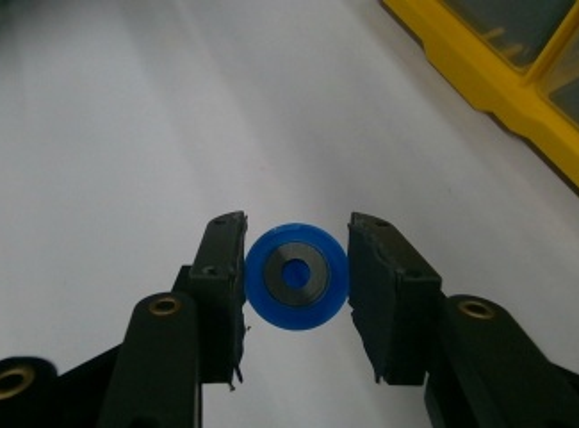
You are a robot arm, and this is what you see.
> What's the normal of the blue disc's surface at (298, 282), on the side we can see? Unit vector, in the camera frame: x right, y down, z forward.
(0.01, -0.18, -0.98)
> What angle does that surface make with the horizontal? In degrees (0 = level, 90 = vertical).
14°
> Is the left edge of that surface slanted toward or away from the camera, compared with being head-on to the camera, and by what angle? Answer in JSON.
{"direction": "toward", "degrees": 2}
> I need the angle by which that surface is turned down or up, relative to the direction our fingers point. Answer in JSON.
{"direction": "up", "degrees": 28}
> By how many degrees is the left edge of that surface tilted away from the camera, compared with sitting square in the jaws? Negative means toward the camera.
5
